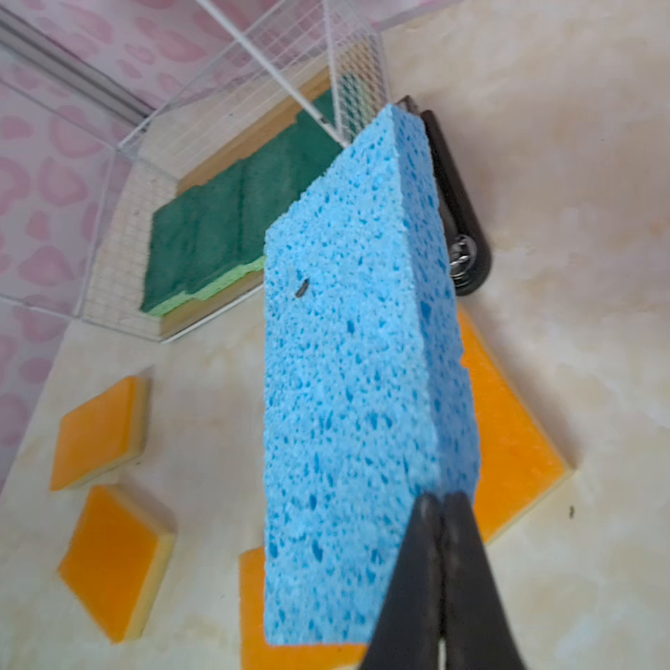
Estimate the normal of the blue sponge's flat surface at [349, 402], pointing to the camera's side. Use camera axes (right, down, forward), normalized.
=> [-0.83, -0.13, -0.54]
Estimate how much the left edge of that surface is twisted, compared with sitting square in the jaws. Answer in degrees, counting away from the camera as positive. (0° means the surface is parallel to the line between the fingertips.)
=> 45
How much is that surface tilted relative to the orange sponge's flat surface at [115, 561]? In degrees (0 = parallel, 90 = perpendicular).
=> 19 degrees.
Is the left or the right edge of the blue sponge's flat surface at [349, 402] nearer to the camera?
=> Right.
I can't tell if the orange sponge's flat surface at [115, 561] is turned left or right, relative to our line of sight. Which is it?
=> Left.
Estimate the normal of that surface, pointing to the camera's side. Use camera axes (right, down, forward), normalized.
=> [-0.62, -0.26, -0.74]
